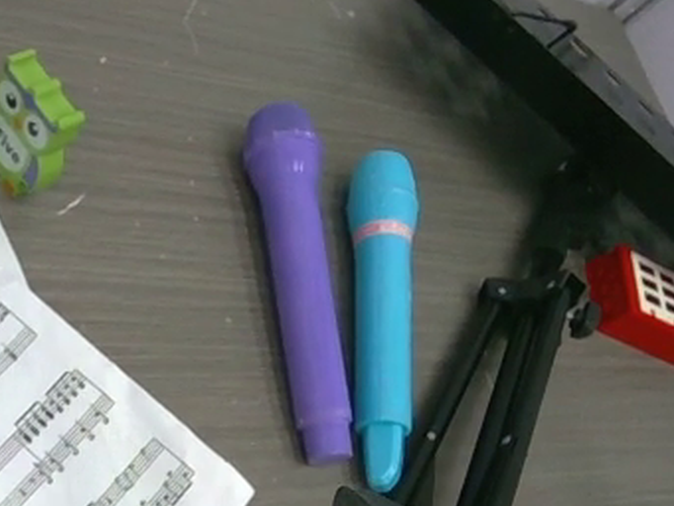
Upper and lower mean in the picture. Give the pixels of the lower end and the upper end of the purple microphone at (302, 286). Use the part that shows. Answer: (331, 462) and (272, 104)
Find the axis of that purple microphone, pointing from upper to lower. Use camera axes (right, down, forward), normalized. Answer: [0.17, 0.88, -0.45]
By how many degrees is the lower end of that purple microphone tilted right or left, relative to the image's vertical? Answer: 9 deg right
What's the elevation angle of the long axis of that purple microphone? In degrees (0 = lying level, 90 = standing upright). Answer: 4 deg
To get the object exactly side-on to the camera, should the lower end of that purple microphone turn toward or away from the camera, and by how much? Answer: Turn it 26 deg away from the camera
